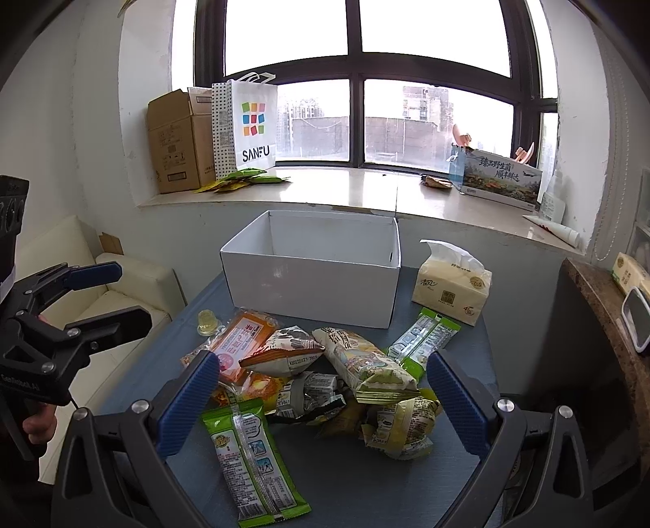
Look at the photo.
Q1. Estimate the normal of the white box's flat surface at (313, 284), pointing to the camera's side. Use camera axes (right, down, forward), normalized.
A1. (-0.21, 0.50, -0.84)

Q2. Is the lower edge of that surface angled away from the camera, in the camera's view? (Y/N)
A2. Y

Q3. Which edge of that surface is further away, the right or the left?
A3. the left edge

